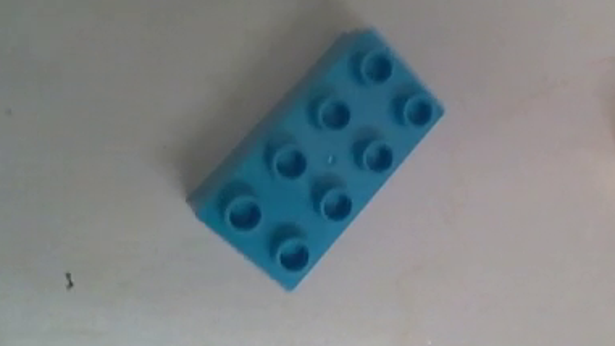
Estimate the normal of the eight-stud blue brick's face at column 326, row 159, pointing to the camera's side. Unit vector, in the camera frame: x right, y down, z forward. x=0.30, y=0.14, z=-0.94
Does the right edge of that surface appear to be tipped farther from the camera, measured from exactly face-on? yes
